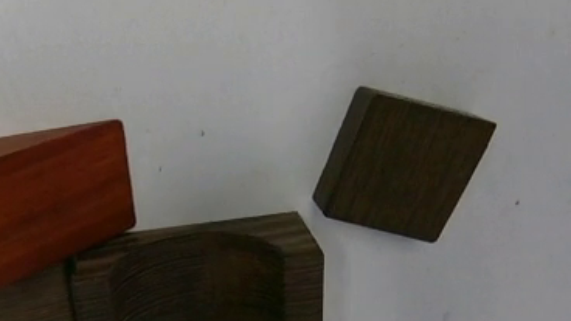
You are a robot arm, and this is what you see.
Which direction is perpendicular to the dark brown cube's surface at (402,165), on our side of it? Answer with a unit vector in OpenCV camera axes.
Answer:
[0.17, 0.19, -0.97]
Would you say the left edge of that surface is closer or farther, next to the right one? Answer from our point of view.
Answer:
closer
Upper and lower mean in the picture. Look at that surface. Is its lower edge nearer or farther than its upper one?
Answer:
farther
